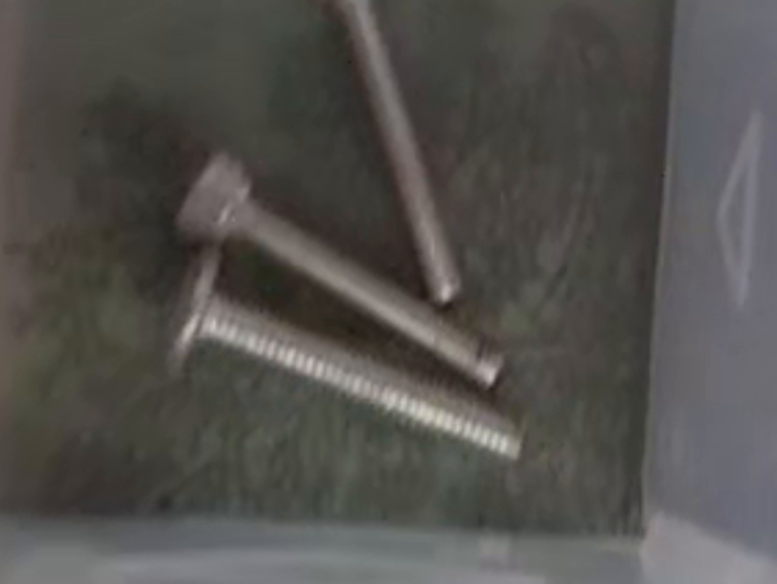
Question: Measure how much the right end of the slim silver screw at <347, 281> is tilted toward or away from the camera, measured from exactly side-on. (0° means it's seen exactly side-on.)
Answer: Away from the camera by 7 degrees

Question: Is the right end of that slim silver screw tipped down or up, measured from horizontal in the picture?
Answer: Down

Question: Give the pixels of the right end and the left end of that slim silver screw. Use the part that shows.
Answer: <501, 375> and <191, 186>

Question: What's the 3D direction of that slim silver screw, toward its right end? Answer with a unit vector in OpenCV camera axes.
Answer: [0.86, 0.49, 0.15]

